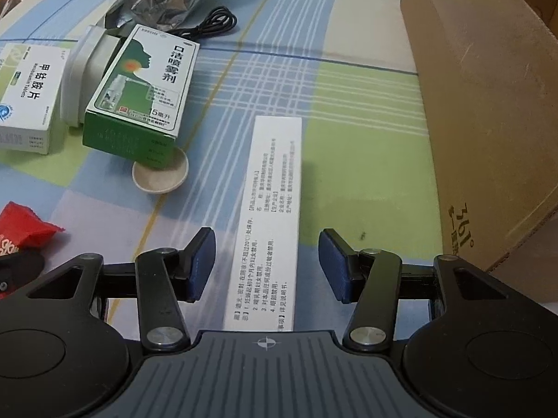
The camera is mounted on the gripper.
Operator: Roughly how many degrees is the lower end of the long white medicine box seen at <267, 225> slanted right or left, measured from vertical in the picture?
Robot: left by 4 degrees
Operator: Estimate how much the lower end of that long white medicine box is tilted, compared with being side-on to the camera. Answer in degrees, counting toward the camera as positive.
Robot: 32
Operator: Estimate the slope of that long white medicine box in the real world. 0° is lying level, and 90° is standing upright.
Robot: 1 degree
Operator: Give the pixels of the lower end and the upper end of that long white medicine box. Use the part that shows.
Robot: <260, 333> and <275, 115>
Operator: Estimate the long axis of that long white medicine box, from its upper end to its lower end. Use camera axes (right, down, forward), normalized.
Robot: [-0.04, 0.85, -0.52]
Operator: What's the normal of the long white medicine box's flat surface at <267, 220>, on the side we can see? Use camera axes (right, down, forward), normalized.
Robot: [0.01, -0.52, -0.86]
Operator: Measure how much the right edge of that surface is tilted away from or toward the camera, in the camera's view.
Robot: toward by 1 degree
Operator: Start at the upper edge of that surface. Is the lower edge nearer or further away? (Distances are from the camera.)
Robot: nearer
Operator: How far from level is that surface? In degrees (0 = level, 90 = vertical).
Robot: 1 degree
